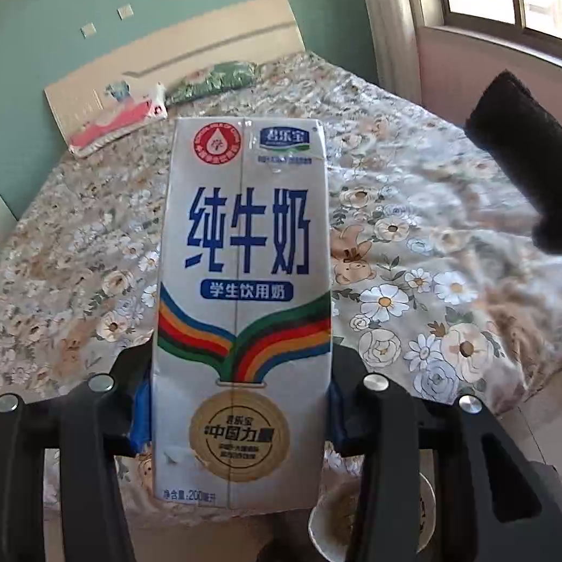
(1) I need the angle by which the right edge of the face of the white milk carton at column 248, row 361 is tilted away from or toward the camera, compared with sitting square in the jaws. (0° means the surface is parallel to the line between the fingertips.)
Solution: 2 degrees toward
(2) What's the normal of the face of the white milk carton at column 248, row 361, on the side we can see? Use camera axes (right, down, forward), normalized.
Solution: x=0.09, y=-0.14, z=-0.99
